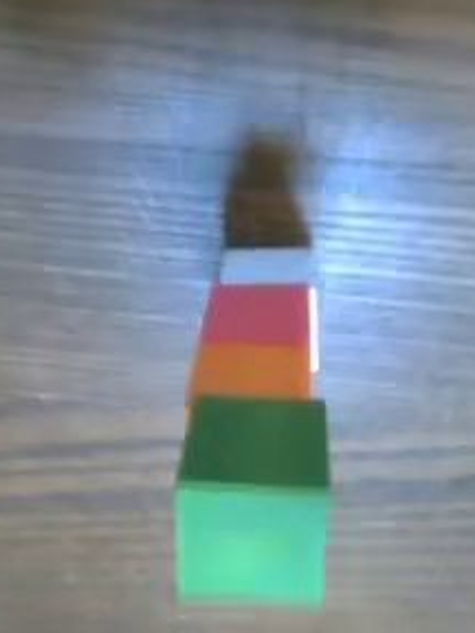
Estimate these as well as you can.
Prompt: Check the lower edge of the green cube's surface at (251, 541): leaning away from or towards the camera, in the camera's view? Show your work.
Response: Normal (right, down, forward): [-0.12, 0.38, -0.92]
Result: away from the camera

